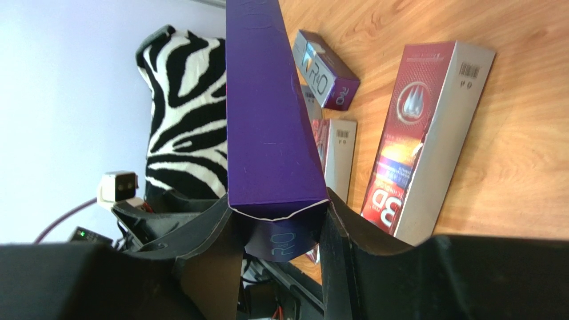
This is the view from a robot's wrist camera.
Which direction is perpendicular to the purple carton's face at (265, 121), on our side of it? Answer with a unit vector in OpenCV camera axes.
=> x=0.02, y=-0.55, z=-0.84
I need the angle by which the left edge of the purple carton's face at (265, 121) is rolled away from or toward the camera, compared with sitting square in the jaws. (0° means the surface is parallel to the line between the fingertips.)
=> Toward the camera by 1 degree
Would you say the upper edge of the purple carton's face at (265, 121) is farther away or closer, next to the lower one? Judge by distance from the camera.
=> Farther away
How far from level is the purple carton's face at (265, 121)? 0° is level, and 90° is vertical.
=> 71 degrees
